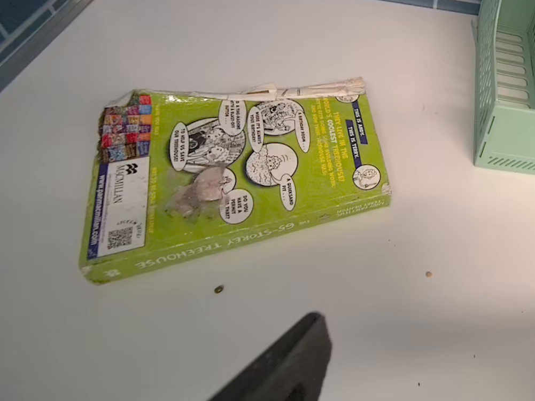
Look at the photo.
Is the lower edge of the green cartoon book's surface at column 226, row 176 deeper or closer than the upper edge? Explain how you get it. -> Normal (right, down, forward): (-0.15, -0.45, -0.88)
Result: closer
